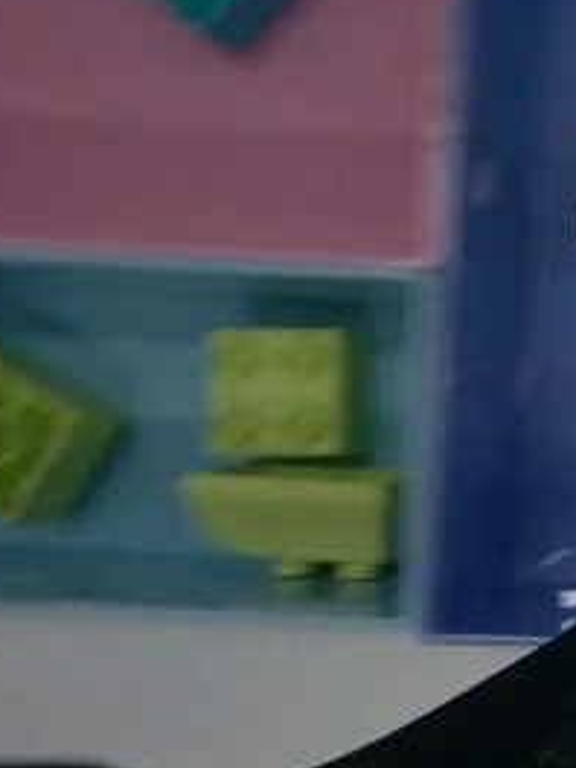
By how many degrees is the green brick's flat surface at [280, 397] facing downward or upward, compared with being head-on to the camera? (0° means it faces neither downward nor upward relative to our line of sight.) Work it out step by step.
Normal (right, down, forward): x=-0.48, y=-0.10, z=-0.87
Result: 6 degrees up
